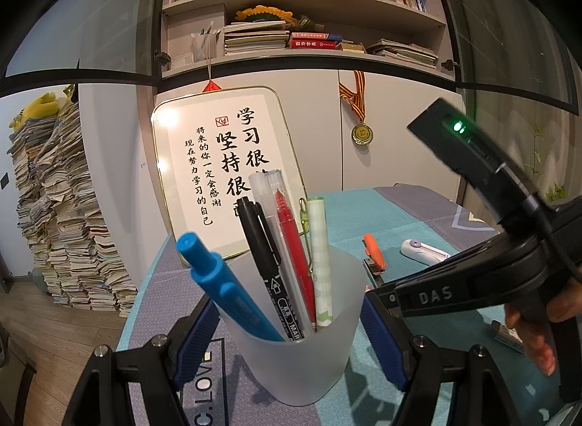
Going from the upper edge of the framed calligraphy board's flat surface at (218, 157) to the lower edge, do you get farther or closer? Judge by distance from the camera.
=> closer
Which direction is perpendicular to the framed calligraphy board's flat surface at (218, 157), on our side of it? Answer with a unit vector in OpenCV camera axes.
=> [0.37, -0.08, -0.92]
